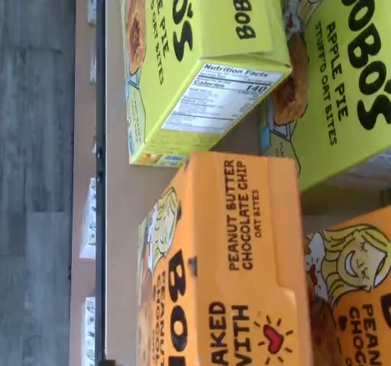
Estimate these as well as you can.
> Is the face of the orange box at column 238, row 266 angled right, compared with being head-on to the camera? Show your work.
Normal (right, down, forward): x=0.21, y=-0.31, z=-0.93
Result: yep
